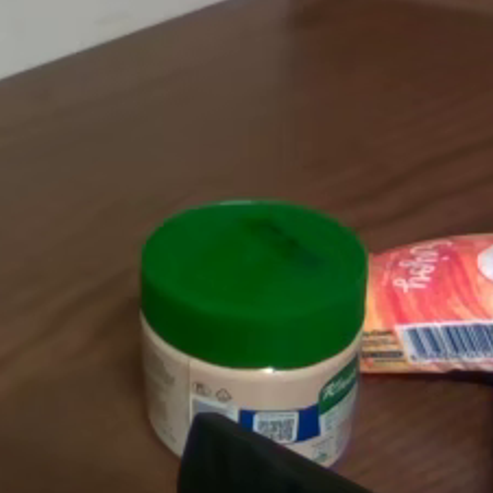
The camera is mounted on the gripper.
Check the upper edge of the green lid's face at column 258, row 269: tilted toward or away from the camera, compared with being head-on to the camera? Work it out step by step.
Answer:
Normal (right, down, forward): x=0.02, y=-0.76, z=-0.64
Result: Away
